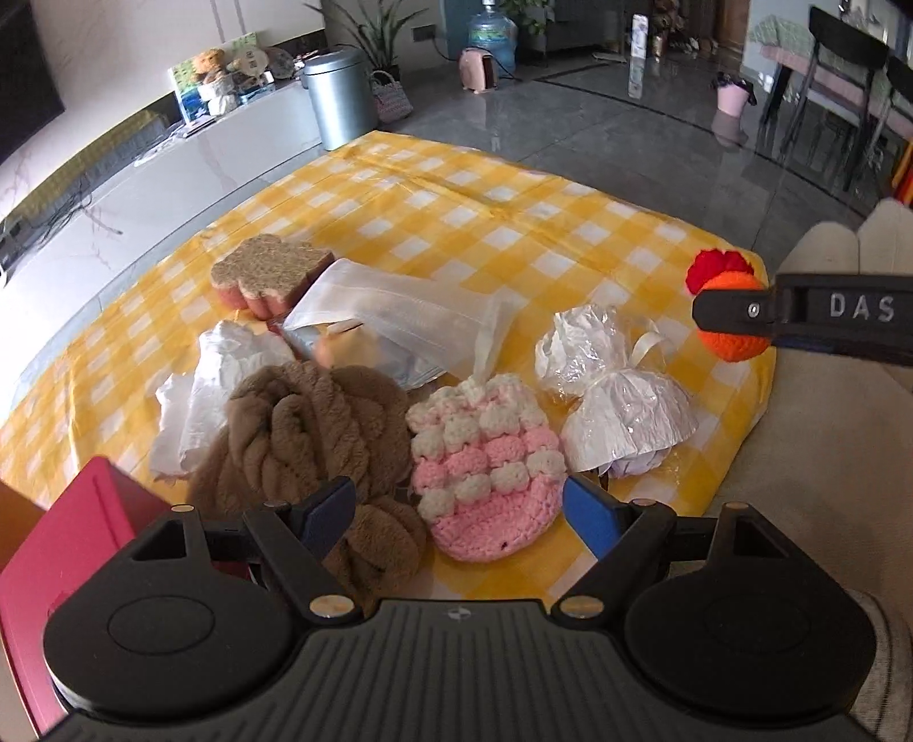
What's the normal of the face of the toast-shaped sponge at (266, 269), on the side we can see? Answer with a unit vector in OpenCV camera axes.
[-0.07, -0.62, -0.78]
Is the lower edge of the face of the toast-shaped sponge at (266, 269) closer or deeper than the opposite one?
closer
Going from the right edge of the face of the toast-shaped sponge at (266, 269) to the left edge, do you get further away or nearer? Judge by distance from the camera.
further away
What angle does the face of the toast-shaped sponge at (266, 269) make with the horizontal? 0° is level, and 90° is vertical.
2°
